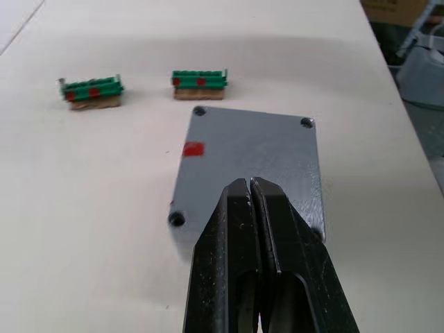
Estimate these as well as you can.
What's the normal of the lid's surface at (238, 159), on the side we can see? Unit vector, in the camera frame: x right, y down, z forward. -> (0.02, -0.54, -0.84)
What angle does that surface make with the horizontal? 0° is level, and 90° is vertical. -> 2°.
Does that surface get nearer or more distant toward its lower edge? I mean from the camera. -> Nearer.
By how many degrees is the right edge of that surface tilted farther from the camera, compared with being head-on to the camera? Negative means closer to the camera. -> 5
